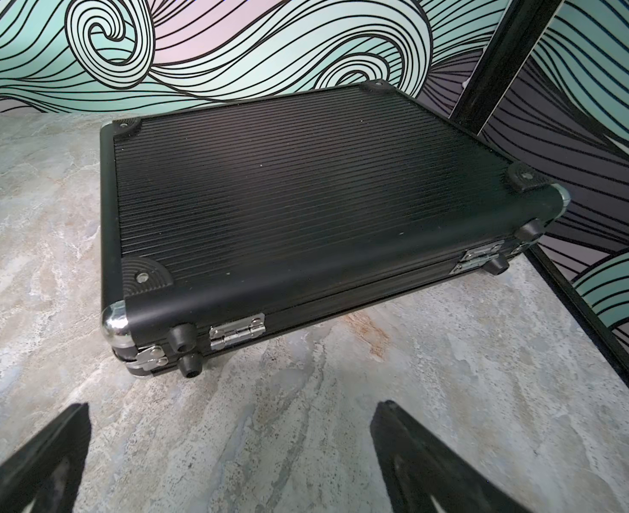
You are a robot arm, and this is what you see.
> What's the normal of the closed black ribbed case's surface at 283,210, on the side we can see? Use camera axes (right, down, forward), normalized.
x=0.23, y=-0.64, z=-0.73
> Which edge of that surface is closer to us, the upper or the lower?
The lower edge
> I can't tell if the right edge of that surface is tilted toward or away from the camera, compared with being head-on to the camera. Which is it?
Away from the camera
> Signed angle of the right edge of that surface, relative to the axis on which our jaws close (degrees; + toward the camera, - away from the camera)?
0
